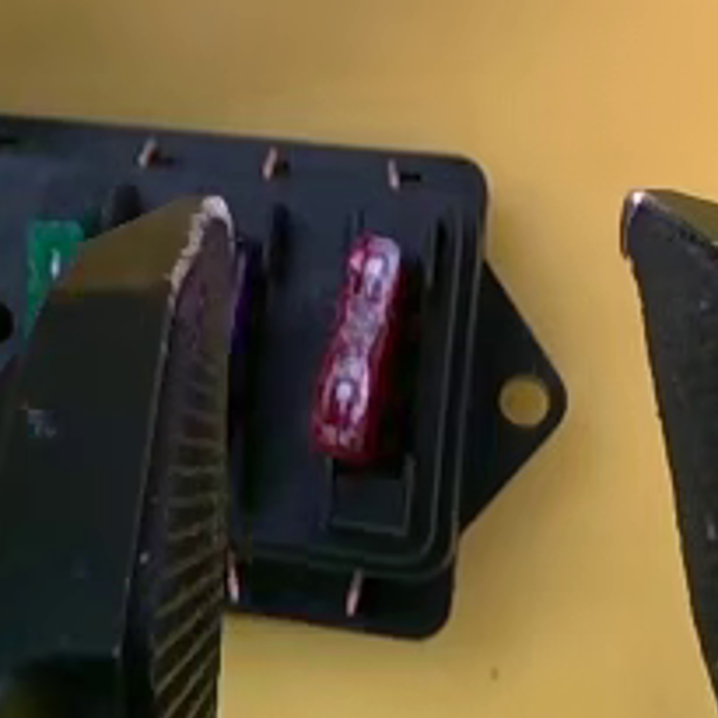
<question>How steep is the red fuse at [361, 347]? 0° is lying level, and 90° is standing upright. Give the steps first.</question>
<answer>Ends: upper [383, 236]; lower [339, 461]
Axis, lower to upper (right, down, forward): (0.19, -0.97, 0.14)
Up: (-0.06, -0.08, -1.00)
Result: 4°</answer>
